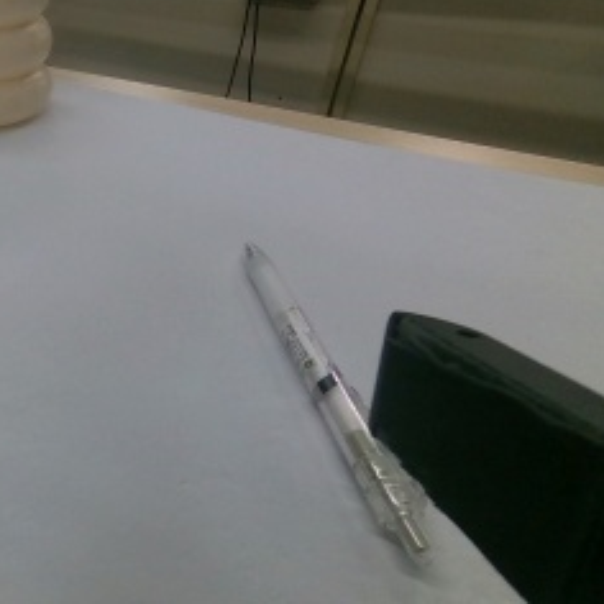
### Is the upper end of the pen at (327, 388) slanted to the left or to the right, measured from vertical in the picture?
left

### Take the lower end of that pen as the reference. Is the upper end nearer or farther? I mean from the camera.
farther

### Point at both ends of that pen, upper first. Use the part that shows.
(244, 245) and (428, 560)

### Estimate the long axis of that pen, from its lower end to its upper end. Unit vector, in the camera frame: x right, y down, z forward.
(-0.37, -0.63, 0.69)

